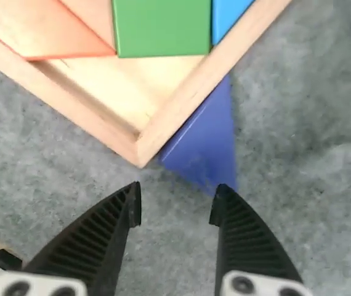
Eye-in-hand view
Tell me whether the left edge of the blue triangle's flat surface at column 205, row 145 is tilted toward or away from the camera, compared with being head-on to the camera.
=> Toward.
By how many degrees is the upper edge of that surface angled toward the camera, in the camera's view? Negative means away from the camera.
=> 25
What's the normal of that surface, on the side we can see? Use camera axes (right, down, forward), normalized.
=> x=0.13, y=0.42, z=-0.90
